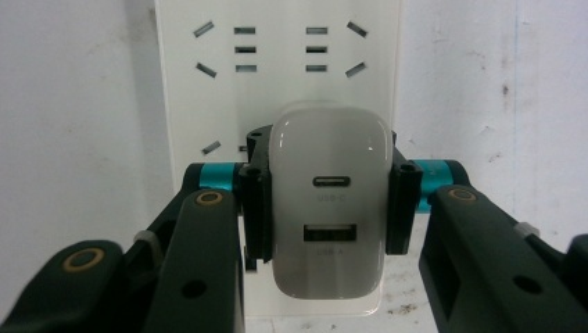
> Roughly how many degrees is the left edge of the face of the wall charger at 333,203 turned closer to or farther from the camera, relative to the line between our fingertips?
0 degrees.
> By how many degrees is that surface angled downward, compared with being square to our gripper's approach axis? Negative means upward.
-7
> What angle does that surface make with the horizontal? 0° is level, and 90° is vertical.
3 degrees.
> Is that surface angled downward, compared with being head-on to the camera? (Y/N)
Y
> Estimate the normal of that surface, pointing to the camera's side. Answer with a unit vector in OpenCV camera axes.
x=0.00, y=0.19, z=-0.98
